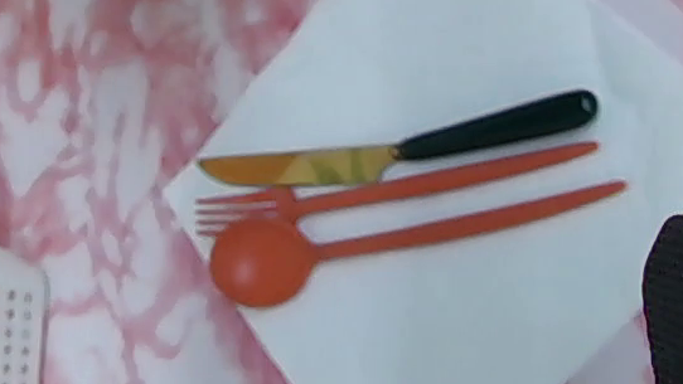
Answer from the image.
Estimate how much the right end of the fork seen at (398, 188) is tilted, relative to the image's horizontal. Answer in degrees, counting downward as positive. -10
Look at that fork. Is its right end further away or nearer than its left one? Nearer
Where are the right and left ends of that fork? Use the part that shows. (598, 147) and (194, 215)
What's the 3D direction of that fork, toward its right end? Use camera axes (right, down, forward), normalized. x=0.82, y=-0.12, z=-0.55
